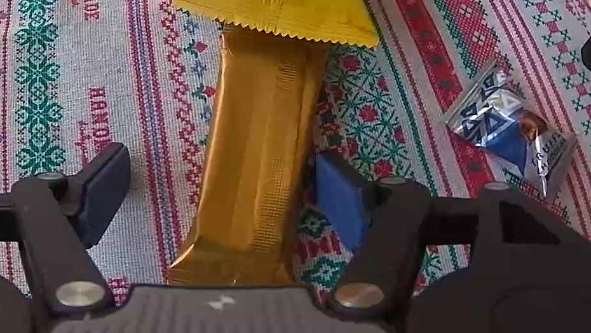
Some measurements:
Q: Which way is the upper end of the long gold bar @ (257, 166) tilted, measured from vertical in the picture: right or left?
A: Right
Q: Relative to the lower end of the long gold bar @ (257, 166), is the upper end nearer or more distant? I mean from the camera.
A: More distant
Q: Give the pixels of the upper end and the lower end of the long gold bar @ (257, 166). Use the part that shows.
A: (280, 34) and (231, 297)
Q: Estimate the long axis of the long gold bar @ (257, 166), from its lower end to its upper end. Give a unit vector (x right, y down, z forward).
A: [0.13, -0.94, 0.32]
